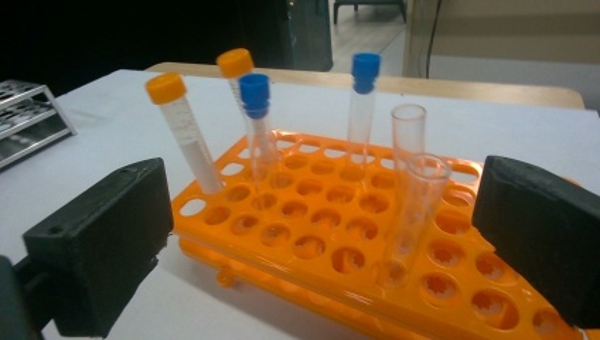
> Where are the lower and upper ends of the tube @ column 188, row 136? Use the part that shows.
column 215, row 192 and column 159, row 75
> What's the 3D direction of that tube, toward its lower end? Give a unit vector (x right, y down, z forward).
x=0.18, y=0.77, z=0.61
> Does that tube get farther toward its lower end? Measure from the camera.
yep
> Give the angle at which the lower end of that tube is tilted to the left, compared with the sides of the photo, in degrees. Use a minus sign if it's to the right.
-26
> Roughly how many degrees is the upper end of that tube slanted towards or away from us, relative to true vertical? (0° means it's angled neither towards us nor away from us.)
1° away
